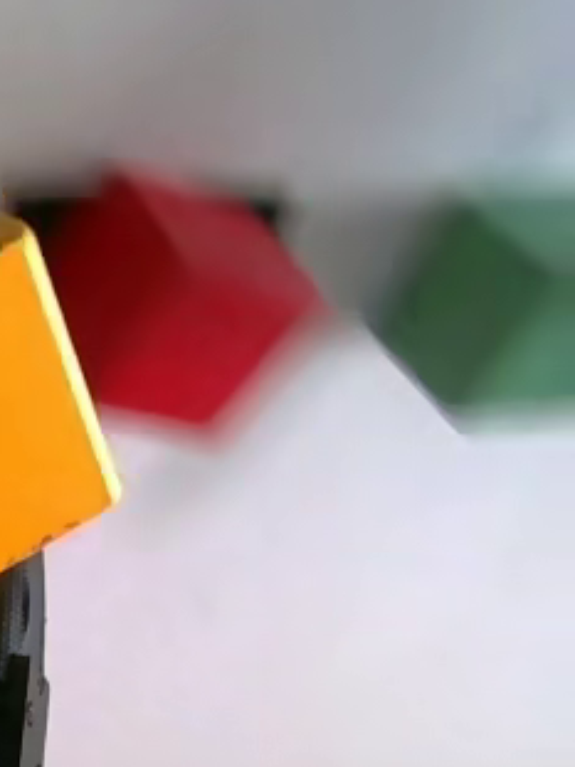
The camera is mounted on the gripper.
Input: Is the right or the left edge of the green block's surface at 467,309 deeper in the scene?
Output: Left
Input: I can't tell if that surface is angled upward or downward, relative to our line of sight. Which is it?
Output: Up
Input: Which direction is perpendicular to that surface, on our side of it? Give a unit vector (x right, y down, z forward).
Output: x=-0.84, y=-0.08, z=-0.54
